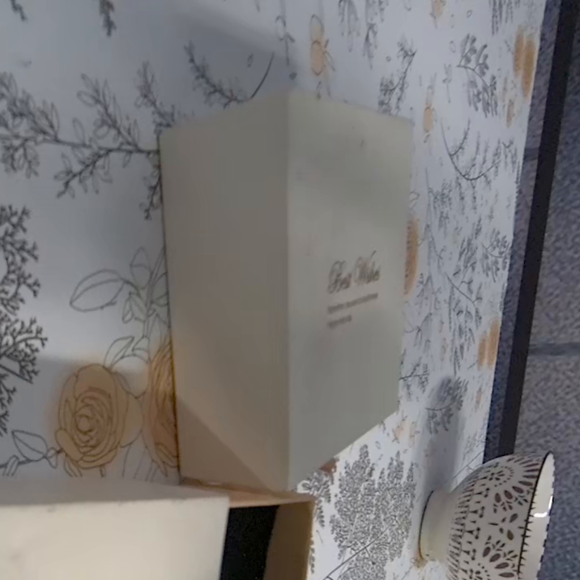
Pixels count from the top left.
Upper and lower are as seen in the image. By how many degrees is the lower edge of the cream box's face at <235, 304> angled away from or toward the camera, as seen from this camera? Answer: 5 degrees away
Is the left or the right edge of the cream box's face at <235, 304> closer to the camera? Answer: right
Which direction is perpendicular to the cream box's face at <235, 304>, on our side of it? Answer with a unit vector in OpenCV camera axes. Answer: x=-0.40, y=0.05, z=-0.91
